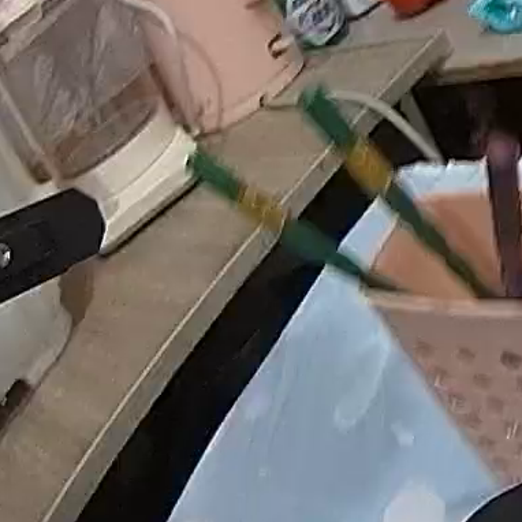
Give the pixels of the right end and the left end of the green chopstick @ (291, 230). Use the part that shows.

(396, 298) and (189, 157)

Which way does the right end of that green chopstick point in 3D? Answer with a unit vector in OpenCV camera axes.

x=0.84, y=0.50, z=0.23

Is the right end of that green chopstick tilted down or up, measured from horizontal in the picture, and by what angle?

34 deg down.

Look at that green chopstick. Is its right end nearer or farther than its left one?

Farther.

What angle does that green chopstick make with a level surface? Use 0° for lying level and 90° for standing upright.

64 deg.

